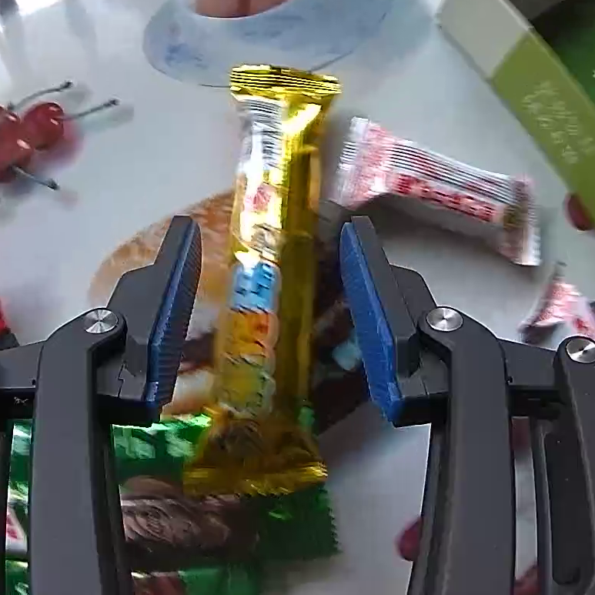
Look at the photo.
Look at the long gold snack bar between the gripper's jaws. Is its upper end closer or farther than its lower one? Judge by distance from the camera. Farther
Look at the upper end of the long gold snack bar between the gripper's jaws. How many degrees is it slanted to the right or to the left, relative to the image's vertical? 6° right
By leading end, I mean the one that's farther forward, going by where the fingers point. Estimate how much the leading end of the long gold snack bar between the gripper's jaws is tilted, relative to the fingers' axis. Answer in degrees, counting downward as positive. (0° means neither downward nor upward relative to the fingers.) -45
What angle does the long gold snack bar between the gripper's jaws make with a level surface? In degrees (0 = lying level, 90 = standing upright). 1°
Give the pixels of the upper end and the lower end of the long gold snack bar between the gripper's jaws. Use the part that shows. (288, 67) and (244, 499)
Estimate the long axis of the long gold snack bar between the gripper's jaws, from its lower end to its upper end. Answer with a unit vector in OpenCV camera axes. (0.08, -0.99, 0.14)
